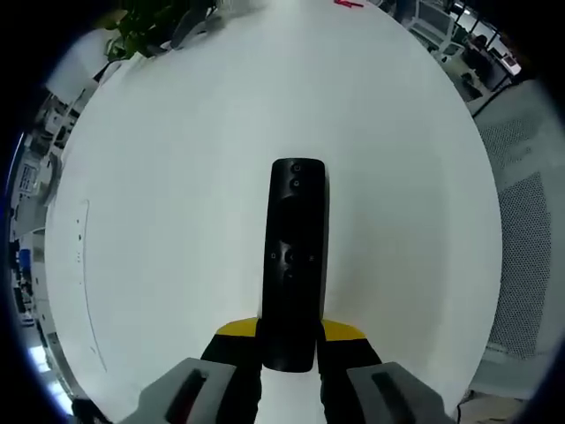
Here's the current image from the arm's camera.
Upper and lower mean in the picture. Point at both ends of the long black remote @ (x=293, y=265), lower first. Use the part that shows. (x=286, y=371) and (x=299, y=158)
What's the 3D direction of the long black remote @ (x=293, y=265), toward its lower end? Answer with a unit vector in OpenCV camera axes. x=-0.07, y=0.97, z=-0.25
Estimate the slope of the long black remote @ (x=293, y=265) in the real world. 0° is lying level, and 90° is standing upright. 3°
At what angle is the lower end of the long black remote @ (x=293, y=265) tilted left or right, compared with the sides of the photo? 3° left
